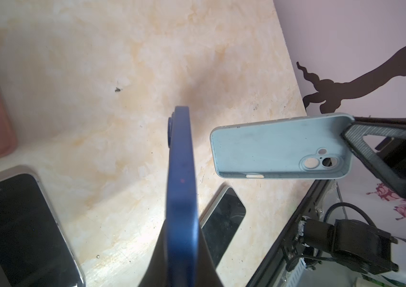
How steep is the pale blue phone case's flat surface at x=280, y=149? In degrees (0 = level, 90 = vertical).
60 degrees

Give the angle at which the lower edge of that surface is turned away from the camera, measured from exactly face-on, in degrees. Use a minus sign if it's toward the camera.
32

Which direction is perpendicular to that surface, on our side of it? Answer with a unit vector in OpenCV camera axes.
[-0.18, 0.50, -0.84]

